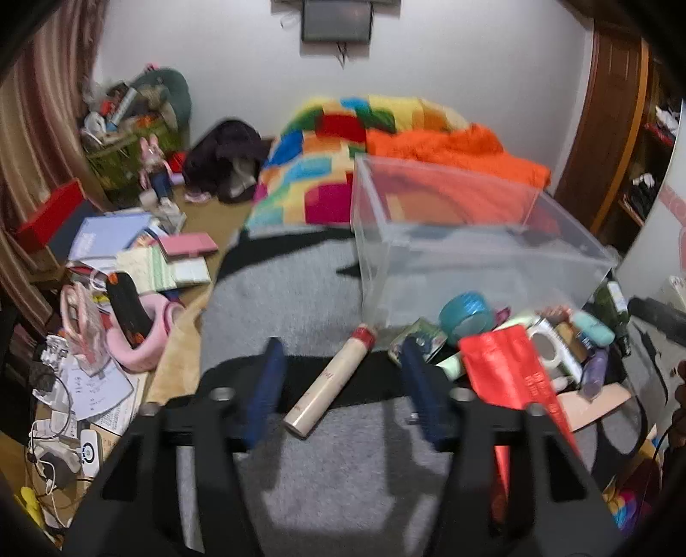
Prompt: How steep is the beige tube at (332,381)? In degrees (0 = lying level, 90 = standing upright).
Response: 1°

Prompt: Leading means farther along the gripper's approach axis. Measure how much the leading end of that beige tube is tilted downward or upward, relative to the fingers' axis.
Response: Up by 23°

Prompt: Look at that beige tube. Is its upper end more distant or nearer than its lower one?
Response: More distant

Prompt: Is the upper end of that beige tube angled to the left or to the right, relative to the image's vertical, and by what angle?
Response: Right by 38°

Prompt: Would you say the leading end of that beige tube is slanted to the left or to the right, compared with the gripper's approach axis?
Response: Right

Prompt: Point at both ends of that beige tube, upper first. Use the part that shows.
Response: (371,329) and (291,430)

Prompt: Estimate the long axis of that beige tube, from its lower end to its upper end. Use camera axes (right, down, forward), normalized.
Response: (0.54, -0.53, 0.66)

